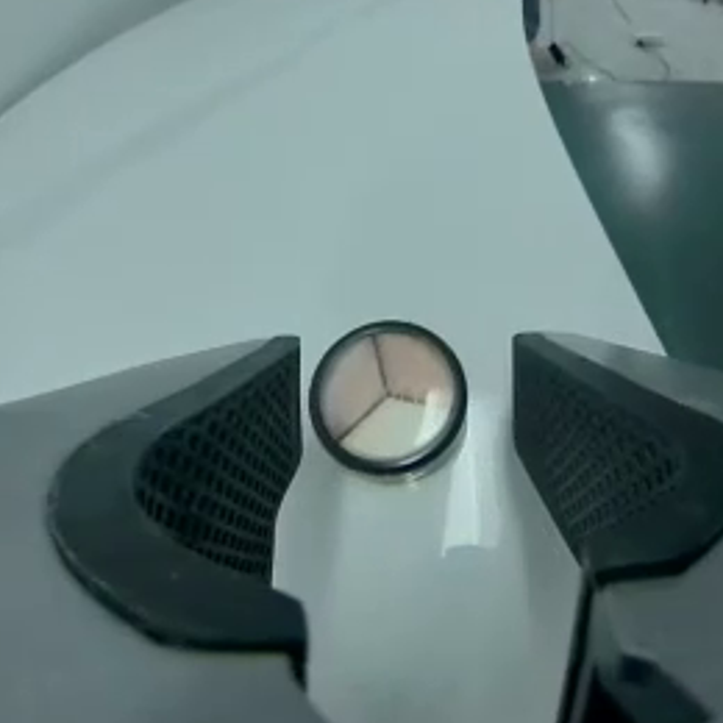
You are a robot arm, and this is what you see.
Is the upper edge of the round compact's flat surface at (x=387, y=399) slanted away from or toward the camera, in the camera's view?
Away from the camera.
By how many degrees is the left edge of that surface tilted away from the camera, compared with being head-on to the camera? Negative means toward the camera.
9
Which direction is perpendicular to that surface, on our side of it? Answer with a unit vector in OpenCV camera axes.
(-0.20, -0.35, -0.91)
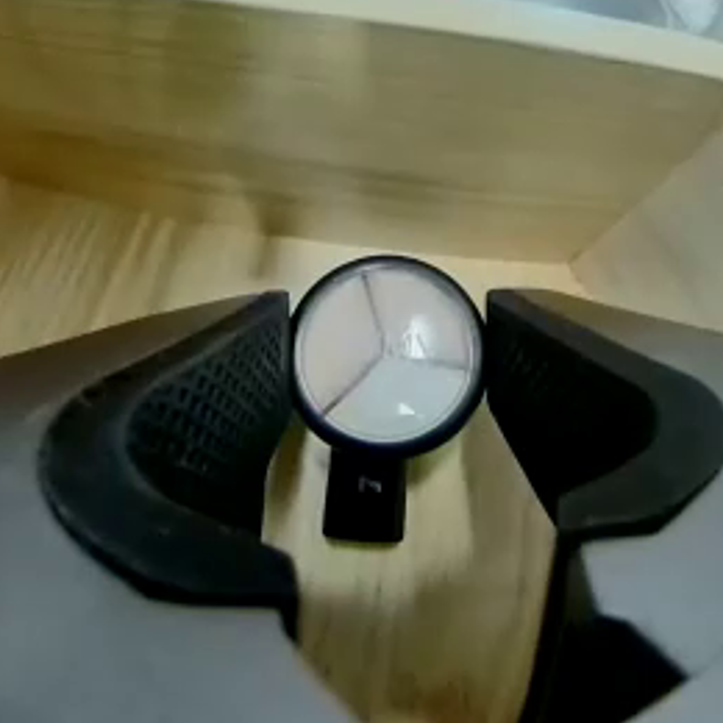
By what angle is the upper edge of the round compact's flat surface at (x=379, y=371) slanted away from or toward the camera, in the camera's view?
Toward the camera by 3°.
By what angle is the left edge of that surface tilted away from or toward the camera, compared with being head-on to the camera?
Away from the camera by 1°.
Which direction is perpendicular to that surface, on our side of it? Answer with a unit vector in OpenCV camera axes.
(-0.06, 0.03, -1.00)
